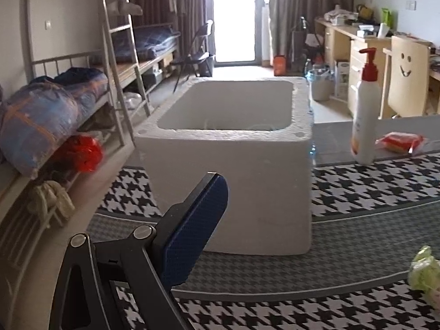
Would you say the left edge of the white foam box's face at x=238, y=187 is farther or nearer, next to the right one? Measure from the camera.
Farther

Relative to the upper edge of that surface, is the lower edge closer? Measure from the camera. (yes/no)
No

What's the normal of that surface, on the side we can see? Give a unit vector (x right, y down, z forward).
x=-0.23, y=0.58, z=-0.78

